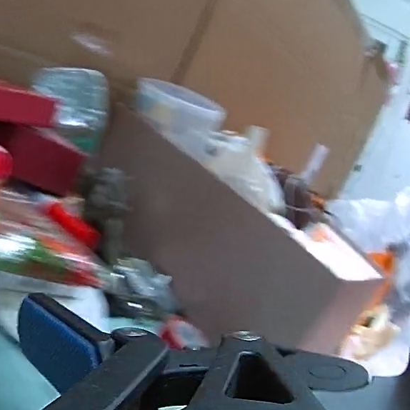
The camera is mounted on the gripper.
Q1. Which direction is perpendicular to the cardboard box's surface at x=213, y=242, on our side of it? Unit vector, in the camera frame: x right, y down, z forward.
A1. [-0.51, -0.05, -0.86]

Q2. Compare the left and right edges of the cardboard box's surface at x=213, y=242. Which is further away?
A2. Left

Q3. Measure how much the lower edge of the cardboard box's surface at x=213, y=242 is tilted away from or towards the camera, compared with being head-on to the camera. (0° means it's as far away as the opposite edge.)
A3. 0 deg

